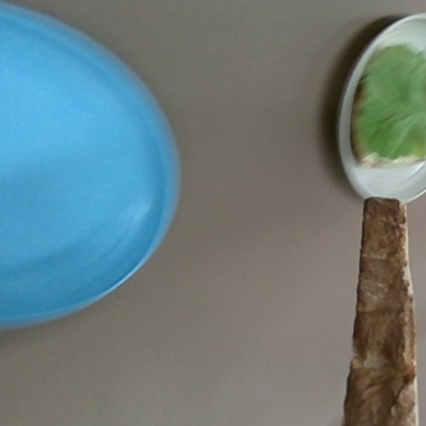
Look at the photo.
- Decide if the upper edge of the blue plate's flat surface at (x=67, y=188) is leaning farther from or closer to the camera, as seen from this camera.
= closer to the camera
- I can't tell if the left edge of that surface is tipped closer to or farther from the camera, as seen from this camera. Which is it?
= closer to the camera
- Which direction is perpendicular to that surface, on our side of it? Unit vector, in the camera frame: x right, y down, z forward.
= (0.42, 0.33, -0.85)
